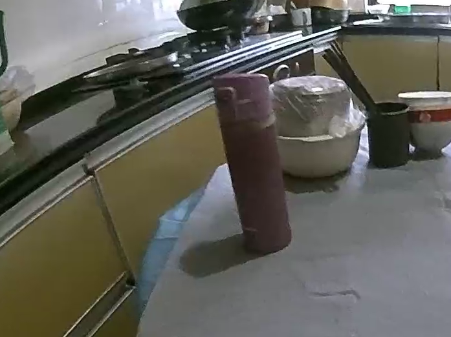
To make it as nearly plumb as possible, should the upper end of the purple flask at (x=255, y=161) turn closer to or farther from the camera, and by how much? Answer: turn it 2° farther from the camera
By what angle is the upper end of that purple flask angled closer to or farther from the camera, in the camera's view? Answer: 25° closer
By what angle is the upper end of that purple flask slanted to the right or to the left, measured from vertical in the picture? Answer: 10° left
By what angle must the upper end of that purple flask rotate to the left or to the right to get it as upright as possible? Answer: turn it 1° right
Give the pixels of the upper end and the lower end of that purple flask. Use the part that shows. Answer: (x=239, y=71) and (x=273, y=252)
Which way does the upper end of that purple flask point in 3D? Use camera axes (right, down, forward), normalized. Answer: (-0.21, -0.89, -0.41)
